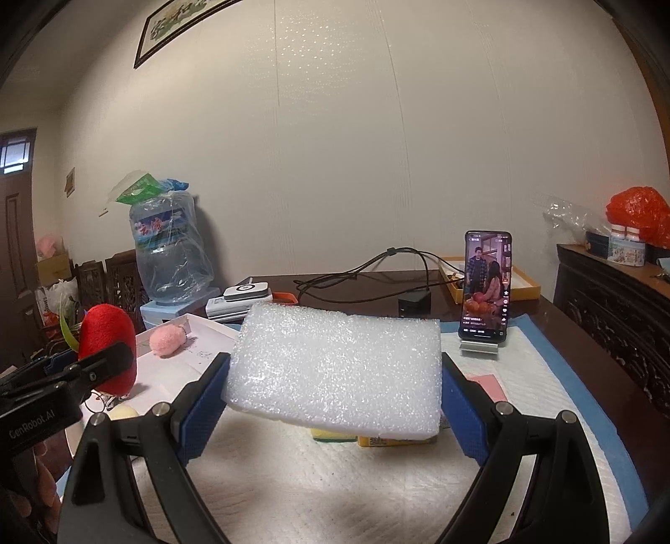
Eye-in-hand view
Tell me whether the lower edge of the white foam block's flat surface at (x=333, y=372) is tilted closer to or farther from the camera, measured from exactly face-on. Closer.
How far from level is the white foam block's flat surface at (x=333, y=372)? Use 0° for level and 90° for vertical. 36 degrees.
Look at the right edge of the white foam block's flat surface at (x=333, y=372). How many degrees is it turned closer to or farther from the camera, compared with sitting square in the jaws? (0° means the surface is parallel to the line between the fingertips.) Closer by 3 degrees.
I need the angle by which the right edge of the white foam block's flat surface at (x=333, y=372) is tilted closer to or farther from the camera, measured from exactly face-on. Closer by 3 degrees.
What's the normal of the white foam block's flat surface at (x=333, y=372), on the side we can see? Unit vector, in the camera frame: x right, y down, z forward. (-0.04, -0.63, -0.77)
